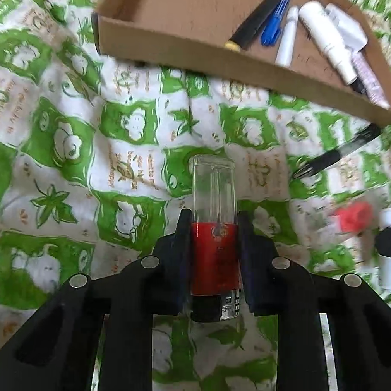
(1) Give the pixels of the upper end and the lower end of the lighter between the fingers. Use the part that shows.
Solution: 214,154 and 214,322
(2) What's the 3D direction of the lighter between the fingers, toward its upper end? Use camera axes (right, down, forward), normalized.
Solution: x=0.03, y=-0.96, z=0.27
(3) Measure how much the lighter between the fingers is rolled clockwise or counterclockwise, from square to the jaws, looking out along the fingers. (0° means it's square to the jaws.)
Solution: 0°
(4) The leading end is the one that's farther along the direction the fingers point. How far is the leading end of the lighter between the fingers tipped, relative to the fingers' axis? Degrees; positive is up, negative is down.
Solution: 49
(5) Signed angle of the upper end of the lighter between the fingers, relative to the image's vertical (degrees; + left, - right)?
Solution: 0
